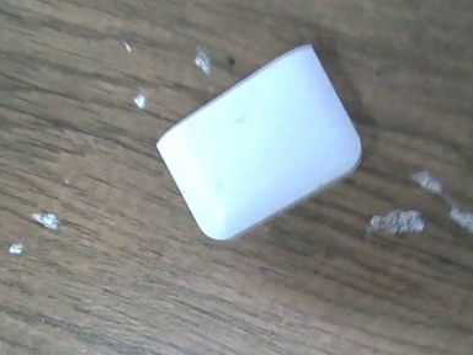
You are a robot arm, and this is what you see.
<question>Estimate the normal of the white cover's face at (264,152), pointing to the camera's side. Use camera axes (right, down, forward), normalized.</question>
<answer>[-0.20, -0.02, -0.98]</answer>
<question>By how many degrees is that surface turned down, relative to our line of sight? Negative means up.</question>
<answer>-4</answer>
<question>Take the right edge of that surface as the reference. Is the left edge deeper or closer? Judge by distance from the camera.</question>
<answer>deeper</answer>
